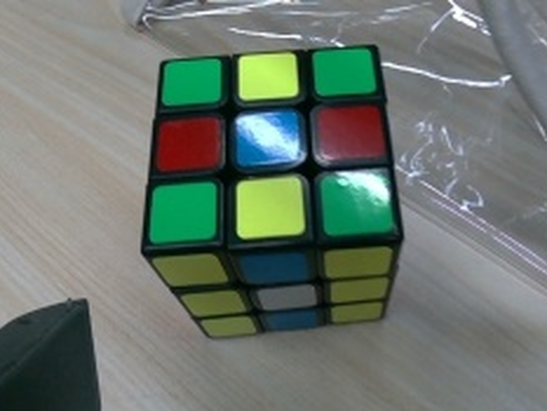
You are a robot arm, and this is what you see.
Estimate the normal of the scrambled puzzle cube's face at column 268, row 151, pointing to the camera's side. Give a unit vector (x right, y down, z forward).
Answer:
(-0.08, -0.49, -0.86)
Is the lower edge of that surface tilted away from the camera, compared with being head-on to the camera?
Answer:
no
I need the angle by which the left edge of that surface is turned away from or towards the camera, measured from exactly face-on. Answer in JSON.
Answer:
{"direction": "away", "degrees": 6}
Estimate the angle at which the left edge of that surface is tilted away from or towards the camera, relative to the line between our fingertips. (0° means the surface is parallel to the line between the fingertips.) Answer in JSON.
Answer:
{"direction": "away", "degrees": 3}
